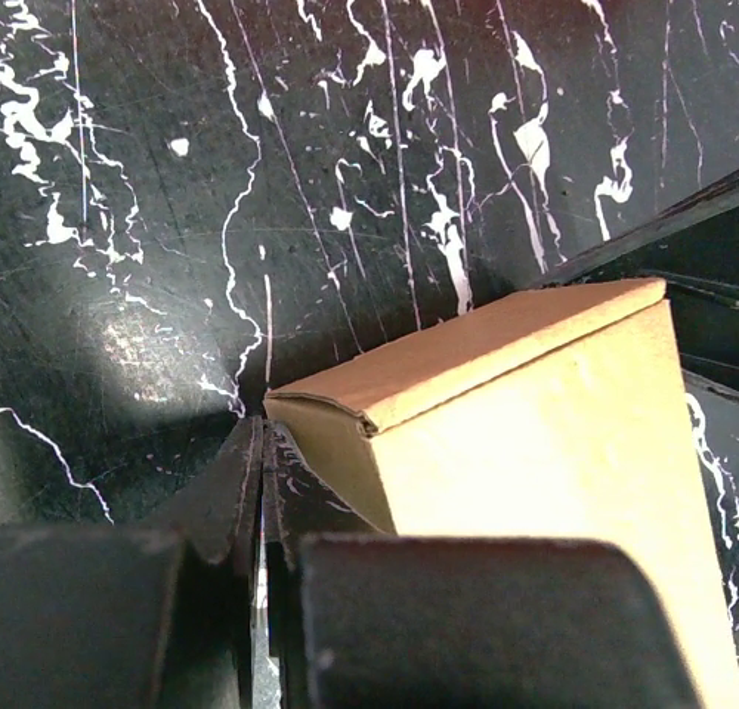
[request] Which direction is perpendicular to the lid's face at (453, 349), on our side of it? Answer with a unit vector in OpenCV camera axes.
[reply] x=-0.28, y=-0.94, z=-0.19
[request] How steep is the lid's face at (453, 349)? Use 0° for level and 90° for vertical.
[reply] 88 degrees
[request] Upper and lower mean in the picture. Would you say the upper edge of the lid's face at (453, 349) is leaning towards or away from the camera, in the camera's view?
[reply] away from the camera
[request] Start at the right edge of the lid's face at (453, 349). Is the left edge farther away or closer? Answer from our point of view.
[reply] farther away
